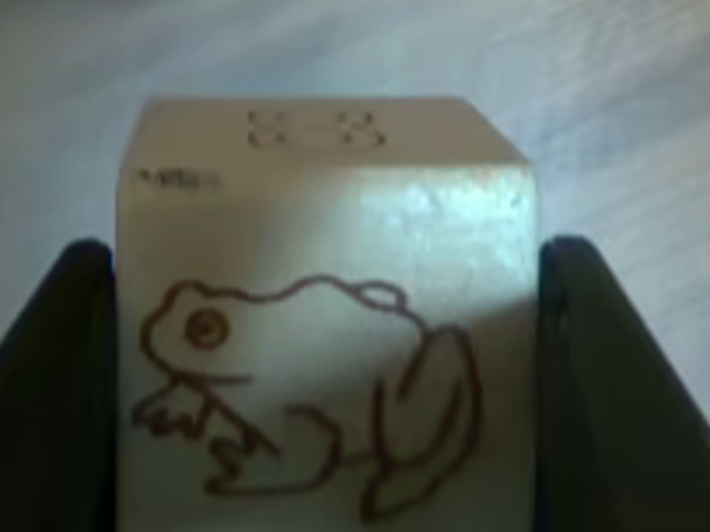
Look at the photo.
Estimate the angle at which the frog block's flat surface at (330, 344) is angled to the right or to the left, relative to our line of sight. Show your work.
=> Normal (right, down, forward): x=0.13, y=0.35, z=-0.93
Result: 7 degrees right
